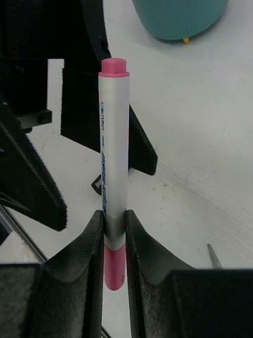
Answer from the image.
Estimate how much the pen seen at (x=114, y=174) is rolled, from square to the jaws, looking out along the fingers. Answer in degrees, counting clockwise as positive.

0

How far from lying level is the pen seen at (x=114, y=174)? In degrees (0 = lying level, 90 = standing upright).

42°.

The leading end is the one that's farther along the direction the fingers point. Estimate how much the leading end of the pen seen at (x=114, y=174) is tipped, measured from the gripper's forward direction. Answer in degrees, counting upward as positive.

63

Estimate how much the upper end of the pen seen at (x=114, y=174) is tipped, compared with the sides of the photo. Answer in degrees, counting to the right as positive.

0

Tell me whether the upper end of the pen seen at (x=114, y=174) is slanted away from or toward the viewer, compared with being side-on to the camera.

Toward the viewer.

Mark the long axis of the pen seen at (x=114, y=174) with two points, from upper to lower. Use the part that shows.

(x=113, y=58) and (x=114, y=290)

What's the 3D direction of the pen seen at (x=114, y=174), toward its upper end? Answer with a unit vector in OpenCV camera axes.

(0.01, -0.93, -0.38)

